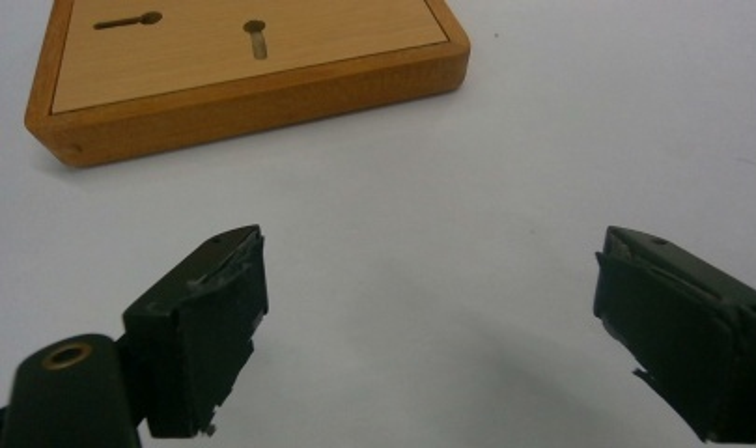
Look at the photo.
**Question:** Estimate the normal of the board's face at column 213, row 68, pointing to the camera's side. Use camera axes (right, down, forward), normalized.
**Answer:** x=-0.02, y=-0.49, z=-0.87

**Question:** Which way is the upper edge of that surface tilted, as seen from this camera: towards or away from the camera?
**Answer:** away from the camera

